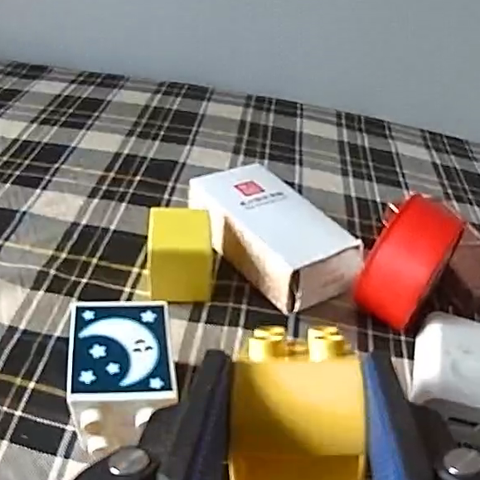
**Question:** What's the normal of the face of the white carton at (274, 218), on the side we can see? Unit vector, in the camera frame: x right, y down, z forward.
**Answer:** [0.08, -0.80, -0.59]

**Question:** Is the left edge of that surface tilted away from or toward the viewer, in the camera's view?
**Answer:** toward

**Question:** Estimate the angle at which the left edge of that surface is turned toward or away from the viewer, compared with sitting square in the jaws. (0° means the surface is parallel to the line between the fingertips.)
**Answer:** 7 degrees toward

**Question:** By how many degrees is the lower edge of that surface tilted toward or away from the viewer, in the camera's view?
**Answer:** 57 degrees toward

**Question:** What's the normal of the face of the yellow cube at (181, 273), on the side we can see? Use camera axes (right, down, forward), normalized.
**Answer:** [0.09, 0.57, -0.81]

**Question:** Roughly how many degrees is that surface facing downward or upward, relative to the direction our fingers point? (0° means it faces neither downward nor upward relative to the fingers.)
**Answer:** 20 degrees down

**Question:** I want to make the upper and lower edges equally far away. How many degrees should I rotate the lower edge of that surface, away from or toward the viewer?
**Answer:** turn it 39 degrees toward the viewer

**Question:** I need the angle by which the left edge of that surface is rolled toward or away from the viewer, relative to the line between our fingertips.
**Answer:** 10 degrees toward

